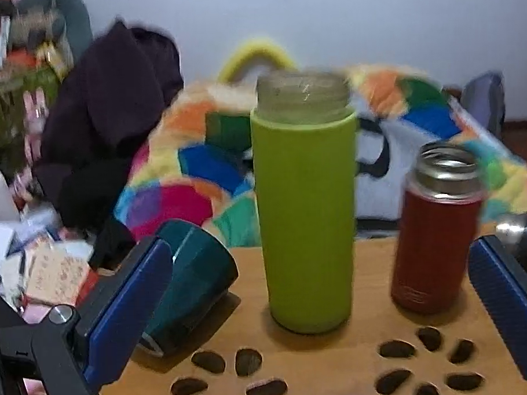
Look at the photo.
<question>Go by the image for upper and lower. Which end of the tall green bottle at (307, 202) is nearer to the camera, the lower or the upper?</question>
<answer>Upper.</answer>
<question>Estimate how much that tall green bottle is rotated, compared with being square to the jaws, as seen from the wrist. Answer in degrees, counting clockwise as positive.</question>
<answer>-2</answer>
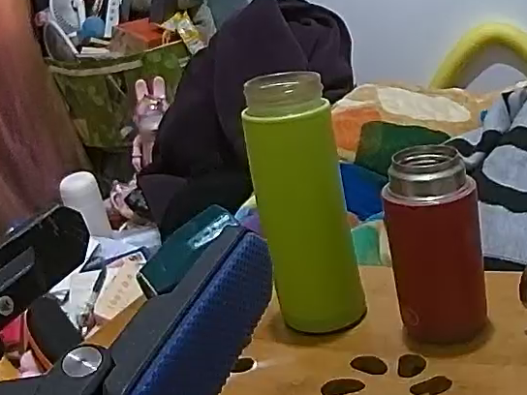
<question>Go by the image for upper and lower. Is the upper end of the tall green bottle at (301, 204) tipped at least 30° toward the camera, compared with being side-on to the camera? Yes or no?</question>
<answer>No.</answer>
